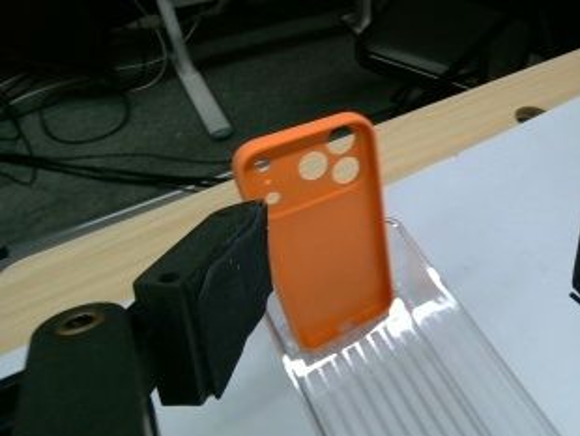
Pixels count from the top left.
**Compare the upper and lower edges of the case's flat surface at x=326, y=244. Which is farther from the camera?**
lower

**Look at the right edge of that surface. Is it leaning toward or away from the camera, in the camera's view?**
away

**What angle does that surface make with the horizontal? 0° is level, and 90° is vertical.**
71°

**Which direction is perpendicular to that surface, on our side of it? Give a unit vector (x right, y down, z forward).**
x=0.31, y=0.46, z=-0.83

